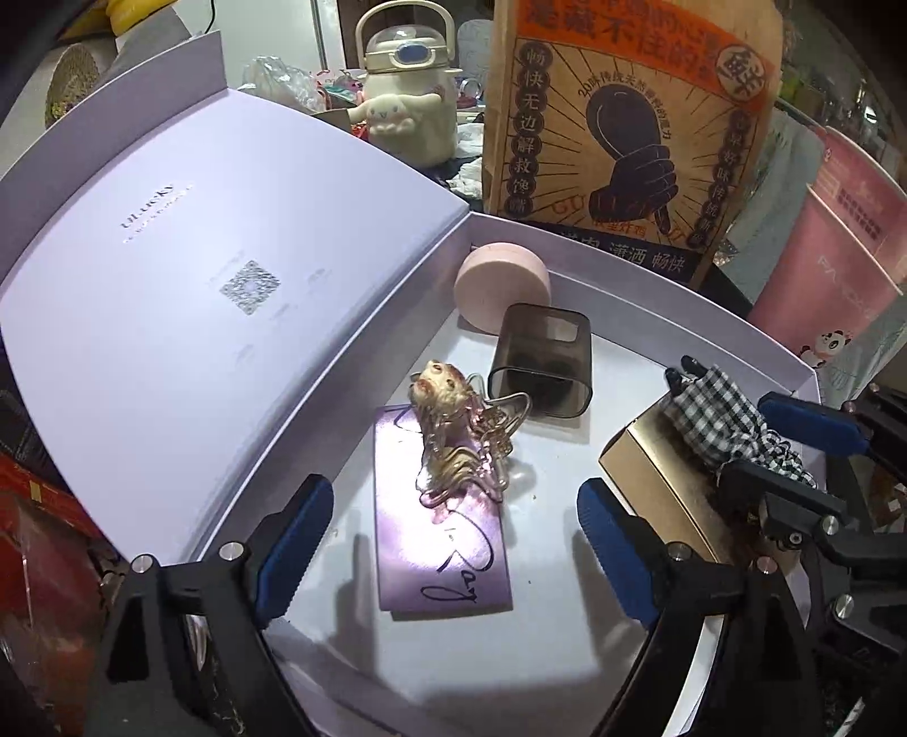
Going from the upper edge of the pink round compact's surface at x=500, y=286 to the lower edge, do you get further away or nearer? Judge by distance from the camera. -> further away
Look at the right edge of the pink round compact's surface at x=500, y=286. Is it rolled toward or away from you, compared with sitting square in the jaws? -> toward
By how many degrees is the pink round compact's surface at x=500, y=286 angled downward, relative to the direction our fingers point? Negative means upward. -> 33
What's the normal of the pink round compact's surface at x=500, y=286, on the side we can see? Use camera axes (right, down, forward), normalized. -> x=-0.22, y=0.69, z=-0.69
